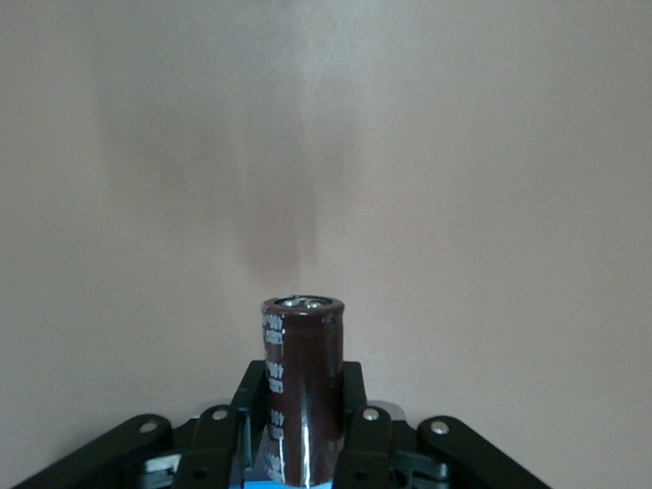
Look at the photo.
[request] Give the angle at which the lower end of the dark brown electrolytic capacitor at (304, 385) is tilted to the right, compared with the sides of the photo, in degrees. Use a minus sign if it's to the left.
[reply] 1
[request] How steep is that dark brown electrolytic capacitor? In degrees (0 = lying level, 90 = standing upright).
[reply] 7 deg
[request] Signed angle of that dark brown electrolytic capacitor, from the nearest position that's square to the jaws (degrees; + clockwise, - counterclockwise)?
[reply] 0
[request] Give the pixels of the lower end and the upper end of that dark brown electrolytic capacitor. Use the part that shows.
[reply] (306, 488) and (302, 295)
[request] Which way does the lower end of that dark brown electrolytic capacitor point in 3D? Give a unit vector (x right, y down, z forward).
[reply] x=0.01, y=1.00, z=0.04
